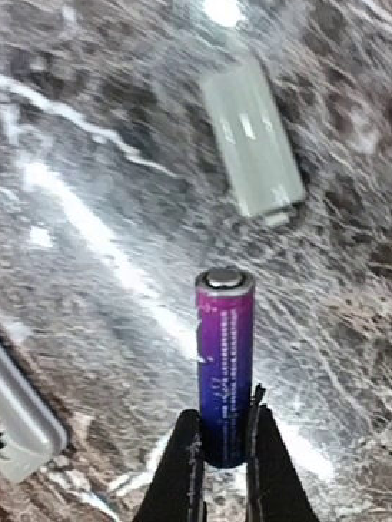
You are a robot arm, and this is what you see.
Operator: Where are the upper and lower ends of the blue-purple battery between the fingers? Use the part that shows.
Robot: <223, 269> and <225, 467>
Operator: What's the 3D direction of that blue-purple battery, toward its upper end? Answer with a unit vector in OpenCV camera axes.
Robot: (-0.02, -0.94, -0.34)
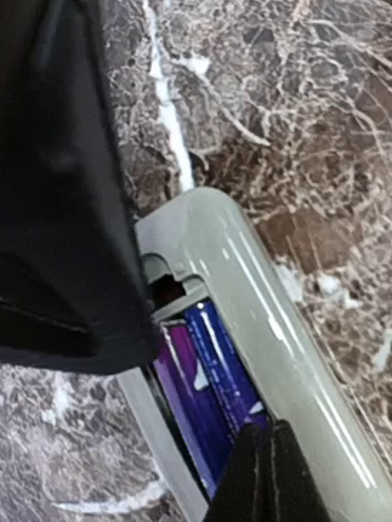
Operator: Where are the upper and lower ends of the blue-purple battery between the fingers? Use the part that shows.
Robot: <194, 304> and <254, 430>
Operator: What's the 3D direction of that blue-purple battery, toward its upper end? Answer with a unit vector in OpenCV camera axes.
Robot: (-0.39, -0.87, 0.29)
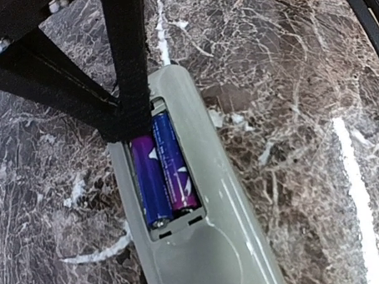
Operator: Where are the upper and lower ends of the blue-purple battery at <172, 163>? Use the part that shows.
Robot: <158, 113> and <187, 212>
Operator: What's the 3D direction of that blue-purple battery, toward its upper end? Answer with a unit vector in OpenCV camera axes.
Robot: (-0.27, -0.84, 0.48)
